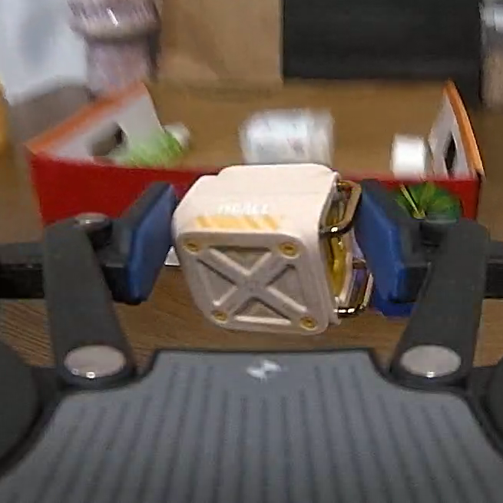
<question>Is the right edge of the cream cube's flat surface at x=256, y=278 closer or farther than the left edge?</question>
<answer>closer</answer>
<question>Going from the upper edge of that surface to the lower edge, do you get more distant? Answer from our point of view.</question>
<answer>yes</answer>
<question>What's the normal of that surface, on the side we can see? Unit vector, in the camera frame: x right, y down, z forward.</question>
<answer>(-0.26, 0.61, -0.74)</answer>
